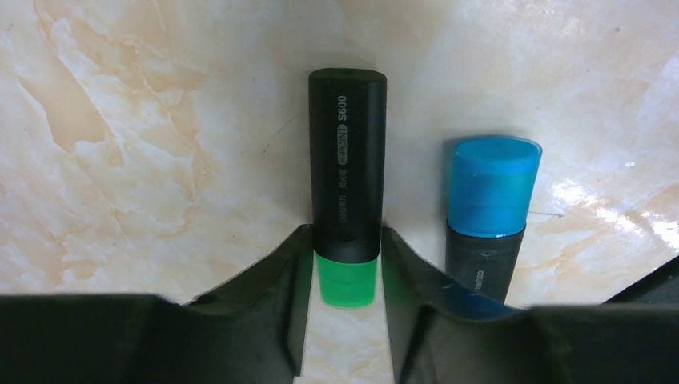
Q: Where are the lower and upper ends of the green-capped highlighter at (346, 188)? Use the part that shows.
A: (349, 307) and (342, 68)
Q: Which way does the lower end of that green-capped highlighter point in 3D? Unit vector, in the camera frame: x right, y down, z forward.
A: [0.04, 0.85, 0.52]
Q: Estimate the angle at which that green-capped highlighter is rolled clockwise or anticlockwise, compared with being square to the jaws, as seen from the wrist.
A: Anticlockwise by 2°
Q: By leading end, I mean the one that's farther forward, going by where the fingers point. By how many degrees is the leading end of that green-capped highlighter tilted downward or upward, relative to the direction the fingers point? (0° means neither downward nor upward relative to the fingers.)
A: Upward by 72°
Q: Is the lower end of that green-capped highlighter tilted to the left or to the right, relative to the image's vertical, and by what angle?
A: To the right by 2°
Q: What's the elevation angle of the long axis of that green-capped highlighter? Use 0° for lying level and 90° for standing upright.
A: 6°
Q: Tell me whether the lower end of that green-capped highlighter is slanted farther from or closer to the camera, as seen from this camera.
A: Farther from the camera
